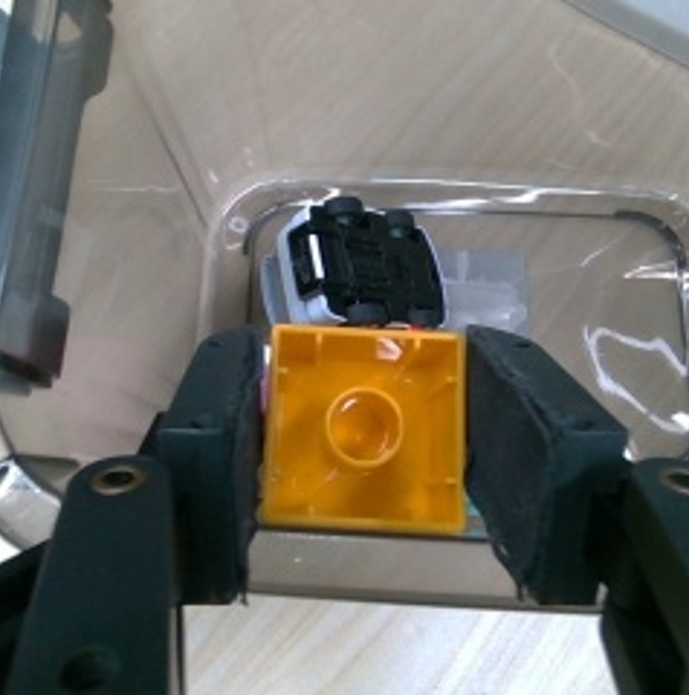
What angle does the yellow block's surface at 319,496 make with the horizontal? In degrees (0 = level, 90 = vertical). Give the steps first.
Normal (right, down, forward): [0.14, -0.21, -0.97]
Up: [0.03, -0.27, -0.96]
Result: 7 deg
